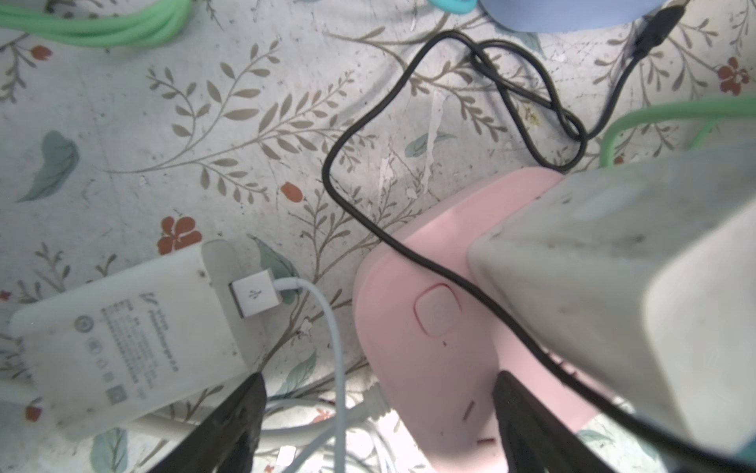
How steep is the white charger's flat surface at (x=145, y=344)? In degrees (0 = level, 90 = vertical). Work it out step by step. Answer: Normal (right, down, forward): (0.14, 0.09, -0.99)
Up: (0.13, 0.07, -0.99)
Result: 1 degree
